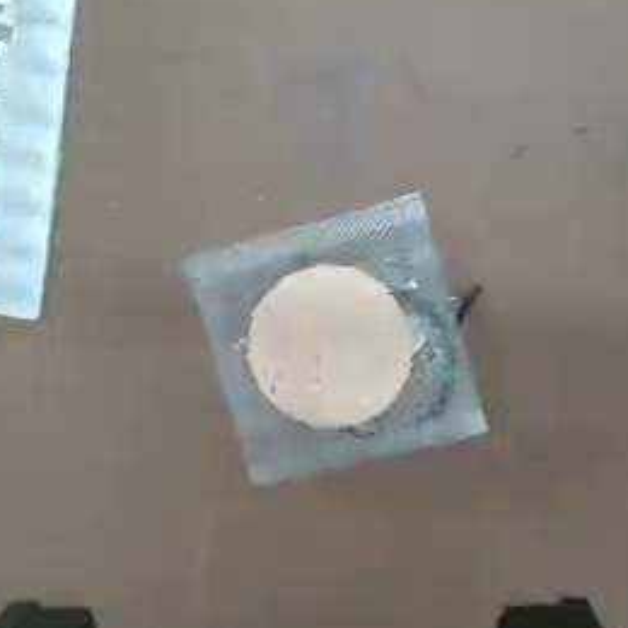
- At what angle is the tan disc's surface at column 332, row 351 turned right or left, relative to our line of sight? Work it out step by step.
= Normal (right, down, forward): (-0.12, 0.17, -0.98)
Result: Left by 6 degrees.
